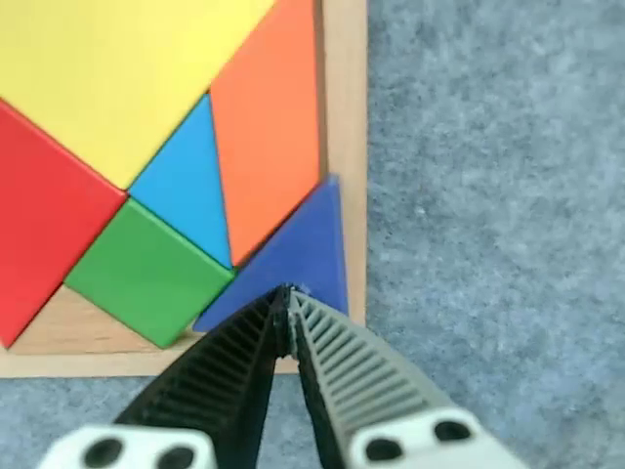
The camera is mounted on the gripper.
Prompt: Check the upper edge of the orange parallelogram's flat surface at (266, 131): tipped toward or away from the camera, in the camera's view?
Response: toward

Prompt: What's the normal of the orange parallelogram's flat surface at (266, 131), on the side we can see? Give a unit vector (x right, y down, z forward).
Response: [0.01, 0.41, -0.91]

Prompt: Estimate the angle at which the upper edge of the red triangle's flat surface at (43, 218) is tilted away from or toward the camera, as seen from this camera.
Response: 26° toward

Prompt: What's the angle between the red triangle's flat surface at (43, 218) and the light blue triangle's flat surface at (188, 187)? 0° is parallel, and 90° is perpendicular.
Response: 3°

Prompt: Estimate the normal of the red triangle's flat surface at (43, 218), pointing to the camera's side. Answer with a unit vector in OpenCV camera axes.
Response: [-0.03, 0.41, -0.91]

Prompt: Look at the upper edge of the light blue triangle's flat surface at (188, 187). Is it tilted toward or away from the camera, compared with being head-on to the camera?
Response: toward

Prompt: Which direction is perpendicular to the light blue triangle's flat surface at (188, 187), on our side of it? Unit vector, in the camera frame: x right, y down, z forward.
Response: [0.03, 0.42, -0.91]

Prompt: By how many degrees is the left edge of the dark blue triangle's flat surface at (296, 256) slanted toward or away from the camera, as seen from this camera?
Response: 5° away

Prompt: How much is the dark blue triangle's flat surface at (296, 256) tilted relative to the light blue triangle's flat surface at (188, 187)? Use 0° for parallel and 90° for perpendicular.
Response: 4°

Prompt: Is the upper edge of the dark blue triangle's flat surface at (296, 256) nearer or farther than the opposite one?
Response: nearer

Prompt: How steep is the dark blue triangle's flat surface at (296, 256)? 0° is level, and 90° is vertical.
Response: 4°

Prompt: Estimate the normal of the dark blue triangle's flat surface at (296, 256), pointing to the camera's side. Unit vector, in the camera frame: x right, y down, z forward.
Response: [-0.04, 0.43, -0.90]

